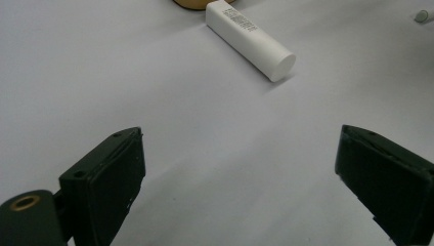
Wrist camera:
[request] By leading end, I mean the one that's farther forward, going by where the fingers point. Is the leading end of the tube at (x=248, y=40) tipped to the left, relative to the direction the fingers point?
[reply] Yes
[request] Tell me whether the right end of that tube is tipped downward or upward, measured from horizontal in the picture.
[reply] Downward
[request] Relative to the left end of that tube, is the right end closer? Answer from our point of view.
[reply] Yes
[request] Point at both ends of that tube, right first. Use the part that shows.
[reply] (x=288, y=73) and (x=206, y=5)
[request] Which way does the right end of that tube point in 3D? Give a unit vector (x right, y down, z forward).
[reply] [0.59, 0.70, -0.41]
